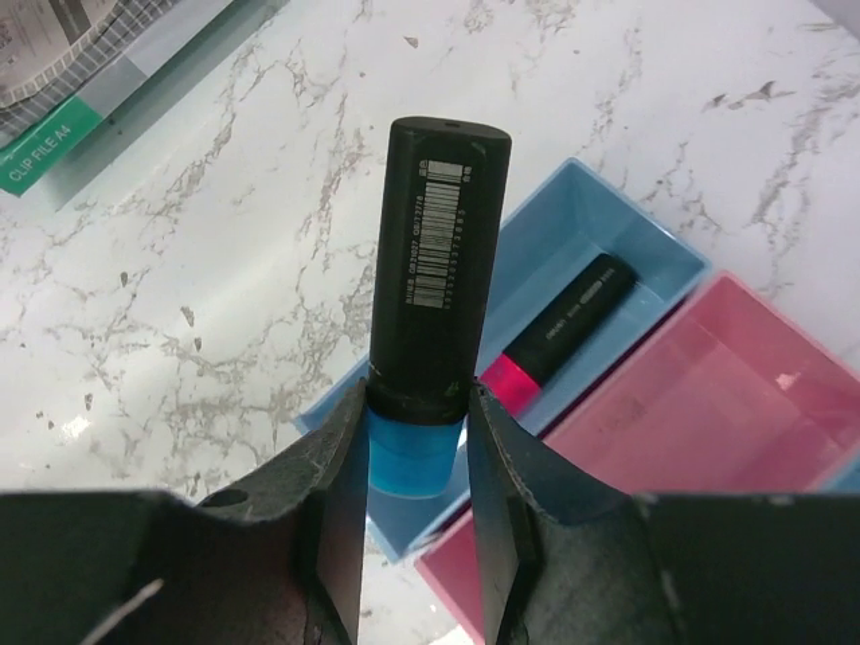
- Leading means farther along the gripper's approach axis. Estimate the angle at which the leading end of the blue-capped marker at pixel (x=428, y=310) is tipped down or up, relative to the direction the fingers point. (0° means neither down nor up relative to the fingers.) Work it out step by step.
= Ends: upper (x=457, y=121); lower (x=399, y=495)
Axis, lower to upper (right, down, forward): x=0.14, y=-0.89, z=-0.44
Fingers: x=-0.01, y=-0.76, z=0.65
Result: 67° up.
